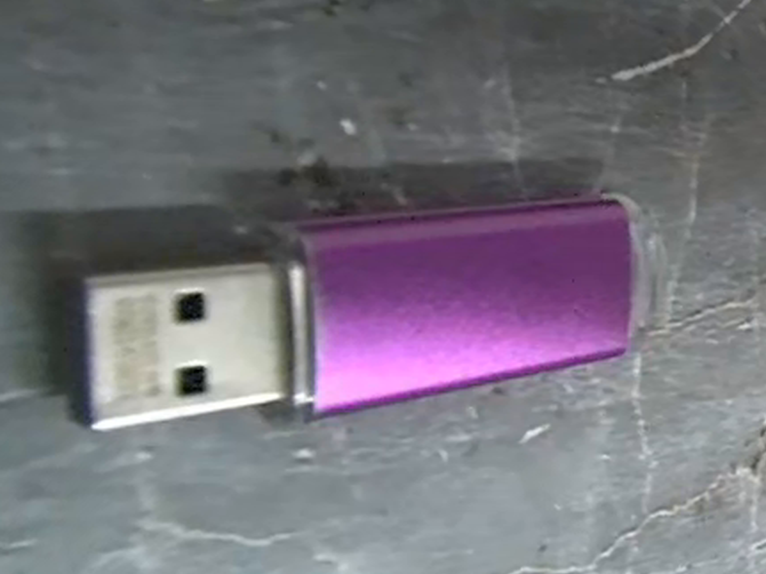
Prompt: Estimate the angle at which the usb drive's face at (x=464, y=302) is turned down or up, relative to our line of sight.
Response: Down by 9°.

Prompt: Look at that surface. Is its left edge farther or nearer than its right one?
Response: Nearer.

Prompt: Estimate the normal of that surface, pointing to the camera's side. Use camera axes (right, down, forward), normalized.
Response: (0.48, 0.13, -0.87)

